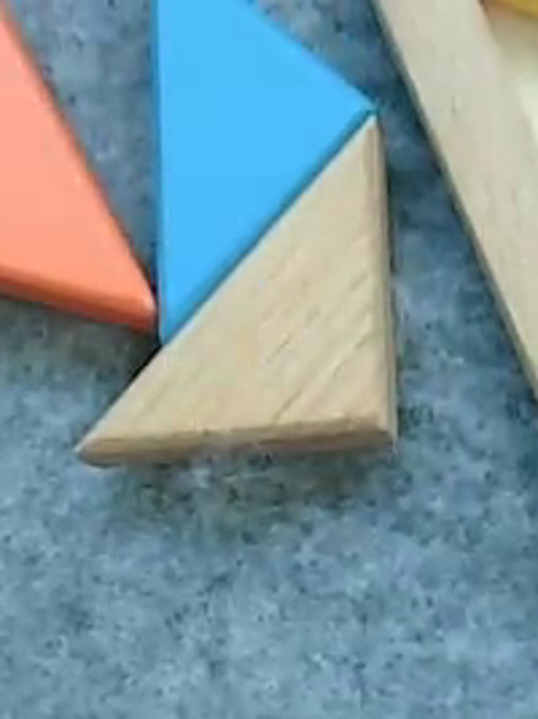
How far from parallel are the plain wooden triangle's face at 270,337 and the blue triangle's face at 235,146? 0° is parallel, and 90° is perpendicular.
3 deg
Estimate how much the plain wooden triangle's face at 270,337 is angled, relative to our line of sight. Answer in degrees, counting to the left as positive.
15
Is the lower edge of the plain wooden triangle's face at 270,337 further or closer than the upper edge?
closer
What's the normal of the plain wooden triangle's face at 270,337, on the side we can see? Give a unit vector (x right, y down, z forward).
x=-0.25, y=-0.33, z=-0.91
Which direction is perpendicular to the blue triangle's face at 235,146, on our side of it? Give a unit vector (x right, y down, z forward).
x=-0.22, y=-0.29, z=-0.93
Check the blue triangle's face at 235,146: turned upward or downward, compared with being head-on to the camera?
up
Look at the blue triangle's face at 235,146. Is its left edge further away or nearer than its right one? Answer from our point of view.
further away
